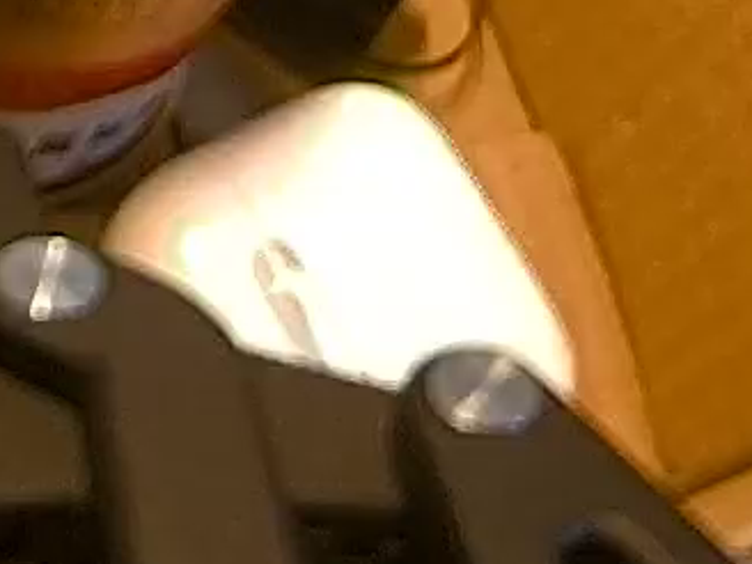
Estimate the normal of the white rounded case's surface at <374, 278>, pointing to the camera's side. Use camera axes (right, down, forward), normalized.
(0.39, -0.41, -0.83)

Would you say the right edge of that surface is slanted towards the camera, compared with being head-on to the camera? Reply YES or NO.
NO

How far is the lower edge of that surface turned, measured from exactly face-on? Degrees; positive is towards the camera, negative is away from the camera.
26

